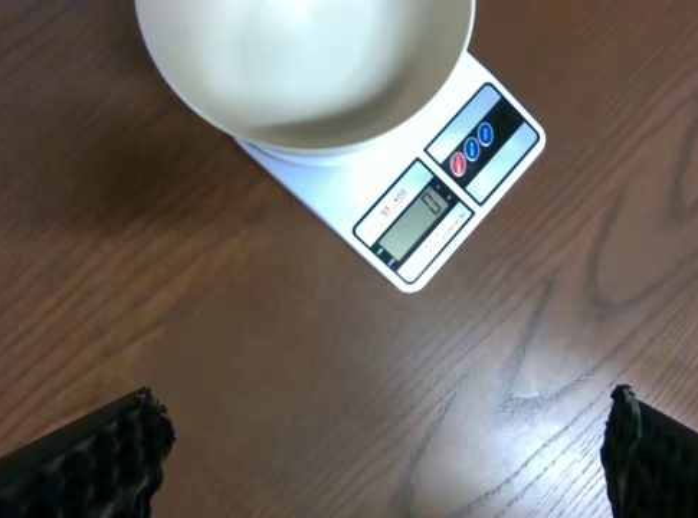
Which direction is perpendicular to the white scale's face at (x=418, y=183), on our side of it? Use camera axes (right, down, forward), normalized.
x=0.07, y=0.01, z=-1.00

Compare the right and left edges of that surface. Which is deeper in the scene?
the right edge

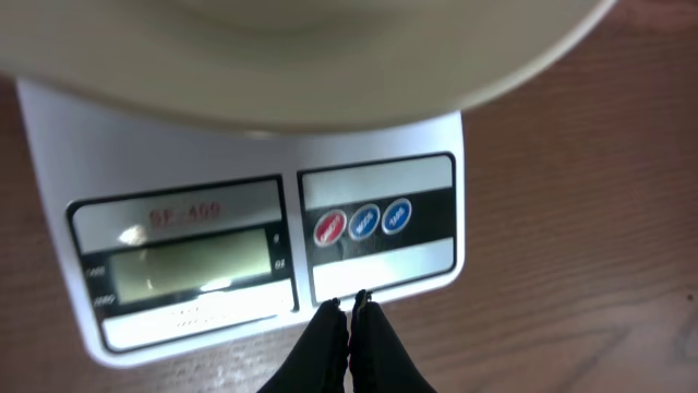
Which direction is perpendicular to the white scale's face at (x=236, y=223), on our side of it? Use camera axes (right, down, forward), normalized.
x=0.32, y=0.18, z=-0.93

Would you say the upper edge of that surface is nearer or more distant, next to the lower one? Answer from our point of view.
nearer

